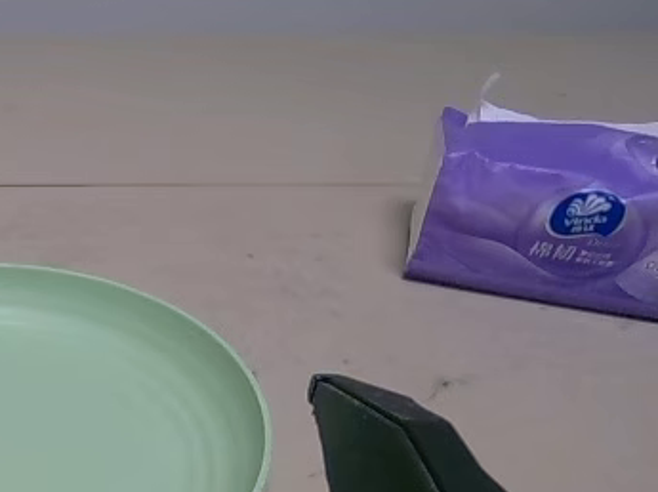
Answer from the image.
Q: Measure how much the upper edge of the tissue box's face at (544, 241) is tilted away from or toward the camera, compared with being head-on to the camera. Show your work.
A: Normal (right, down, forward): (-0.10, 0.37, -0.92)
Result: 22° toward
